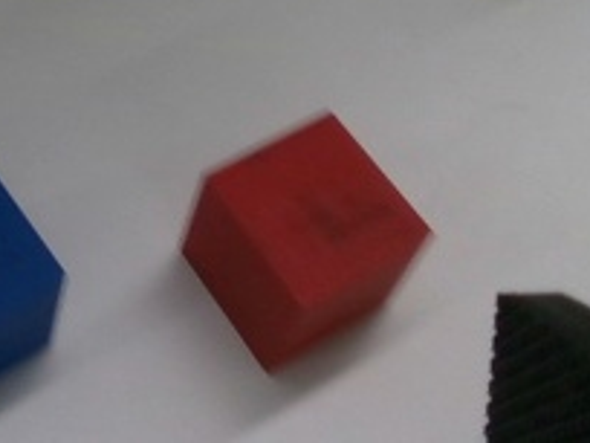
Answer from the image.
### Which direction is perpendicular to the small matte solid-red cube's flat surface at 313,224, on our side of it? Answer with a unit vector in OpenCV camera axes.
x=0.21, y=-0.43, z=-0.88

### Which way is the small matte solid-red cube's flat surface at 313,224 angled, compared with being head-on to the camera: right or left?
right

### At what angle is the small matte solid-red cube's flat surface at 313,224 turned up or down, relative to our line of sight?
up by 26°

